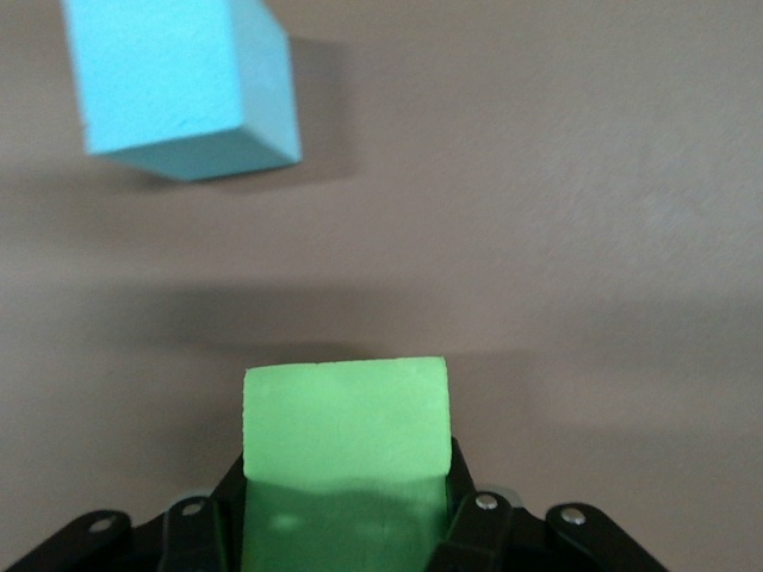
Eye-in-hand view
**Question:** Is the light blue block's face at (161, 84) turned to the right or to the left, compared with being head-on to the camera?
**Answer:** Left.

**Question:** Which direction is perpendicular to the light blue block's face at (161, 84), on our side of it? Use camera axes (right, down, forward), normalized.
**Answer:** x=-0.12, y=0.10, z=-0.99

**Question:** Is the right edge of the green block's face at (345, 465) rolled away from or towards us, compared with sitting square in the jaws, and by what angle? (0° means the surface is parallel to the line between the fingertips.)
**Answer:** Towards by 2 deg.

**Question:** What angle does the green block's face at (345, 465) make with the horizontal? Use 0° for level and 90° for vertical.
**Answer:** 18 deg.

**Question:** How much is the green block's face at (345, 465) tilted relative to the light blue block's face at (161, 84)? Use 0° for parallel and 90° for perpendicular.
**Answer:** 20 deg.

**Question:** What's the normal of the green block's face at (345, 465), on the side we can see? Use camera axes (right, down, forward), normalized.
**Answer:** x=-0.04, y=-0.23, z=-0.97

